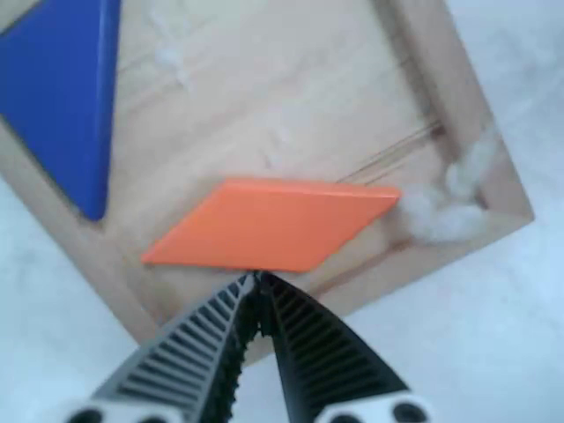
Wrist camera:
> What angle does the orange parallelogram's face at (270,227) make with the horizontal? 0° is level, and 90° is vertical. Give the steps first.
Normal (right, down, forward): x=-0.03, y=0.32, z=-0.95
Up: x=-0.03, y=0.27, z=-0.96
Result: 3 deg
